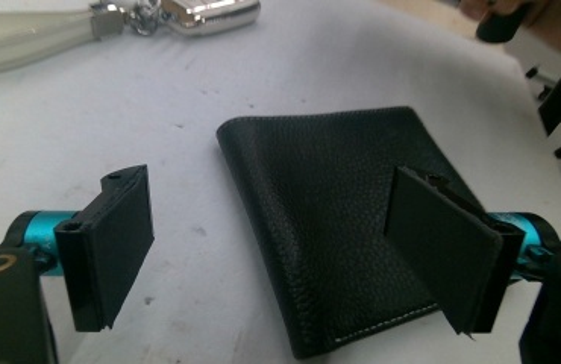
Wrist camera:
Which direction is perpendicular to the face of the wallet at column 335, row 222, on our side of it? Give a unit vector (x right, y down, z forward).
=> [0.31, -0.54, -0.78]
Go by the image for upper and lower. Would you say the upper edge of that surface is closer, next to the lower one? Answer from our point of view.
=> No.
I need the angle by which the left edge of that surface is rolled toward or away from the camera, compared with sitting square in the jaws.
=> 13 deg toward.
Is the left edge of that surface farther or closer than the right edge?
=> Closer.
